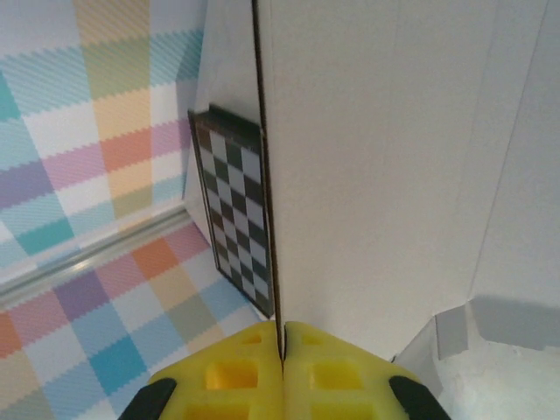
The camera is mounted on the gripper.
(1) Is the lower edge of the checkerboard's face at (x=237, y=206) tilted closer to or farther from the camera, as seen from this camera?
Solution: Farther from the camera.
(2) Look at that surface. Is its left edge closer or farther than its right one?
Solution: Farther.
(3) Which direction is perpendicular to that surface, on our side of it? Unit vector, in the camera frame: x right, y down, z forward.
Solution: [-0.75, 0.40, -0.53]
